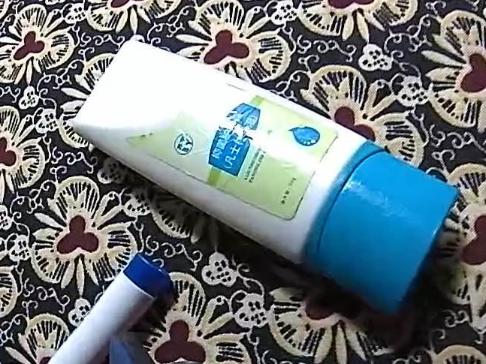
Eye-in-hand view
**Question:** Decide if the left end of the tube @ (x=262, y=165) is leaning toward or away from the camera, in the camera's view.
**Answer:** away

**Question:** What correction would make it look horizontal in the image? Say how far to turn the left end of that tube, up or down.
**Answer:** turn it down by 29 deg

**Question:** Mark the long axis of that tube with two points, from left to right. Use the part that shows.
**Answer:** (x=92, y=78) and (x=426, y=260)

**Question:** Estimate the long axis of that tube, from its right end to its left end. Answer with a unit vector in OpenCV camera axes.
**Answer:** x=-0.80, y=-0.44, z=0.40

